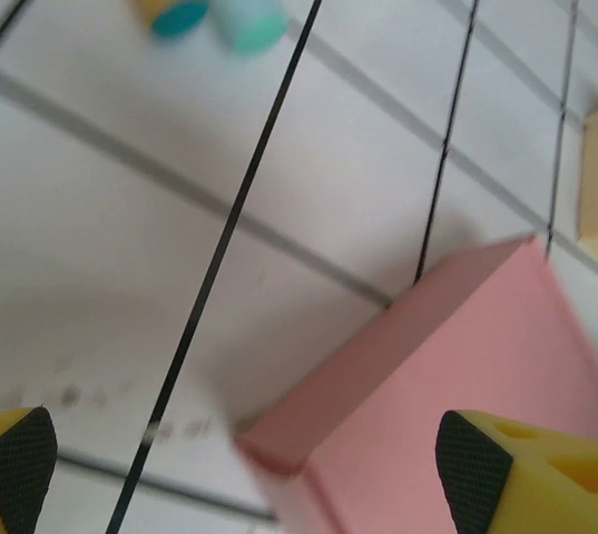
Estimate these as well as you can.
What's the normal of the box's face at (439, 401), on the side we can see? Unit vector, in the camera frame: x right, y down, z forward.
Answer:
(0.56, -0.14, -0.82)
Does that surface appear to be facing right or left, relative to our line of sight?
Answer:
Right
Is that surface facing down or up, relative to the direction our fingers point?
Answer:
Up
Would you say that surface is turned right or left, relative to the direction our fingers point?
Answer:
Right
